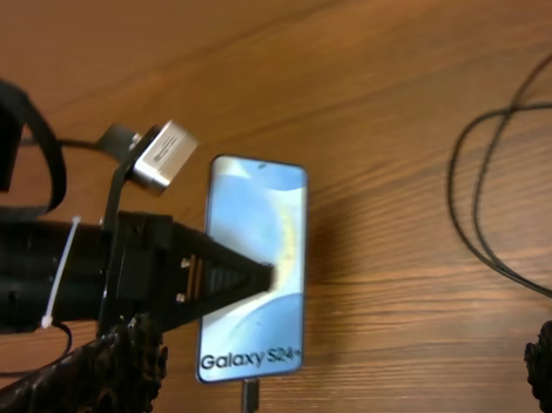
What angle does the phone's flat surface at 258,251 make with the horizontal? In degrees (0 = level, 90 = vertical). 47°
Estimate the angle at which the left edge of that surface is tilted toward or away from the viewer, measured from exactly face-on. Toward by 13°
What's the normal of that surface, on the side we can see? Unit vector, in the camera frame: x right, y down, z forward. x=0.26, y=-0.17, z=-0.95
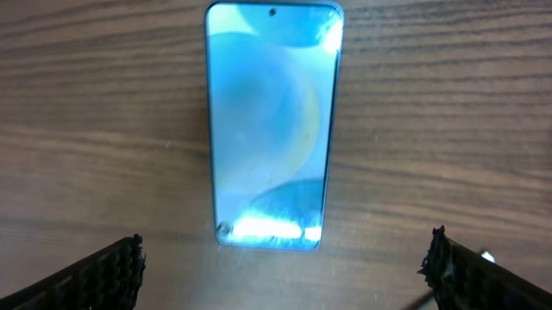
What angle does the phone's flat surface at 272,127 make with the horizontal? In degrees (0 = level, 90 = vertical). 0°
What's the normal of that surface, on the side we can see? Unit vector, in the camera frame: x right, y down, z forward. x=-0.06, y=0.34, z=-0.94
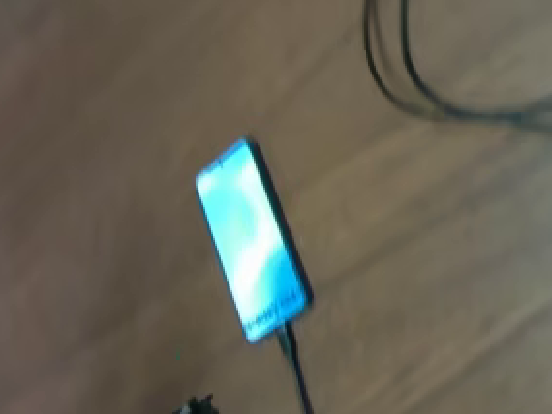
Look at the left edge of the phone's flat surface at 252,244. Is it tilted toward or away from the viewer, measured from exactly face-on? Away
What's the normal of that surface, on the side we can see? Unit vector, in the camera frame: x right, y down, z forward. x=-0.74, y=-0.06, z=-0.67
